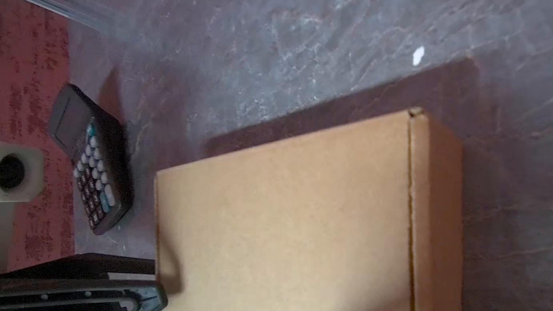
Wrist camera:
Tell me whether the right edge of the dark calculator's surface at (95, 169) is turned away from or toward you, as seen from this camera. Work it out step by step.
Normal (right, down, forward): (-0.76, -0.02, -0.65)
Result: toward me
